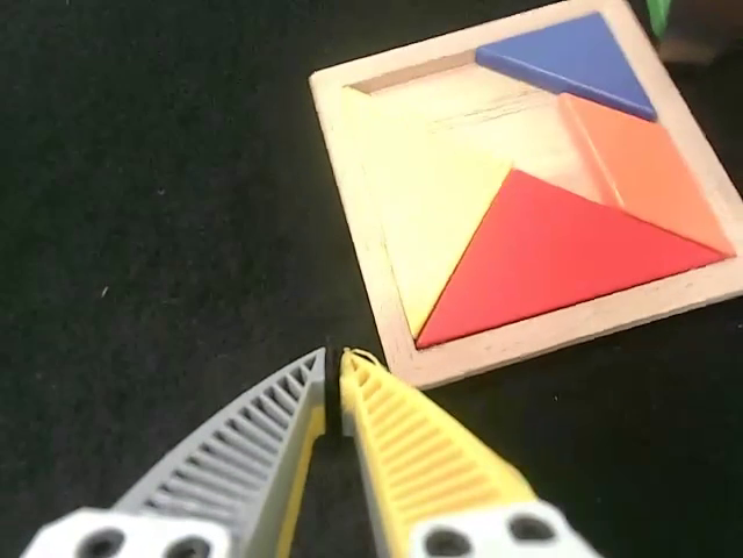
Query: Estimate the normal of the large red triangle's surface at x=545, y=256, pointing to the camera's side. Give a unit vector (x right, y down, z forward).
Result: (-0.09, -0.30, -0.95)
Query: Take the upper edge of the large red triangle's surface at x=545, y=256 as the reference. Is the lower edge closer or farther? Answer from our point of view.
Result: closer
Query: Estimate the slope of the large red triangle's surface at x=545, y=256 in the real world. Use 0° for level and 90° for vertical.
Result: 0 deg
